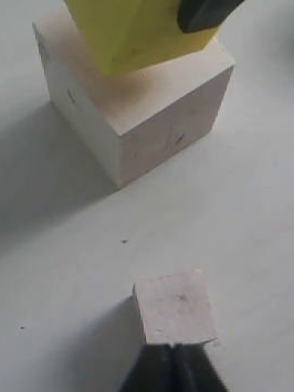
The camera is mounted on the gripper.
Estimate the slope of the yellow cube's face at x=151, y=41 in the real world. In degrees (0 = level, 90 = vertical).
85 degrees
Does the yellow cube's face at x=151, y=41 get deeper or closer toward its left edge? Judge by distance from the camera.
Closer
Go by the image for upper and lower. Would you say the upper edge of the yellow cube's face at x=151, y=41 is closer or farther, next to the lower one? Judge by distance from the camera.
Closer
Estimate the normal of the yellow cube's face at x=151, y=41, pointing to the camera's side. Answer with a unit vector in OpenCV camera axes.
x=0.46, y=0.87, z=-0.21
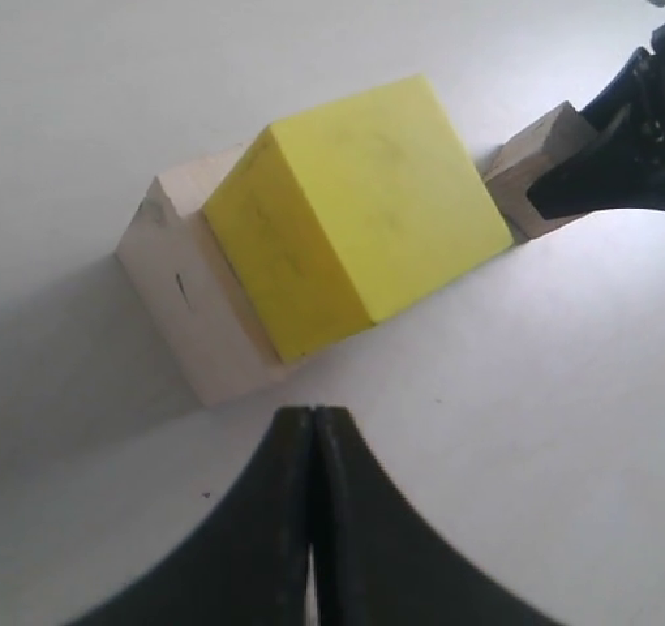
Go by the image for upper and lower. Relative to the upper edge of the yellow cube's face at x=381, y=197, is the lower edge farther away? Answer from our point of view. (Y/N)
N
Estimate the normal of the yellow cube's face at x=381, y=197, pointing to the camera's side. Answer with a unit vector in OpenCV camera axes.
x=0.45, y=-0.22, z=-0.86
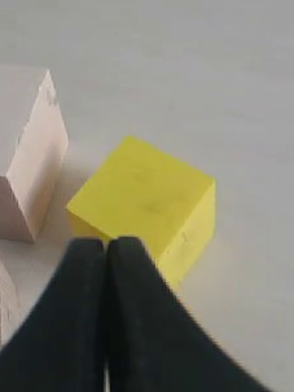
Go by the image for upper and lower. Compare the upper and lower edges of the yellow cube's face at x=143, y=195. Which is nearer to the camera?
The lower edge
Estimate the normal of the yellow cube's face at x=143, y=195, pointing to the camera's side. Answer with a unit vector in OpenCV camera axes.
x=-0.05, y=-0.52, z=-0.85
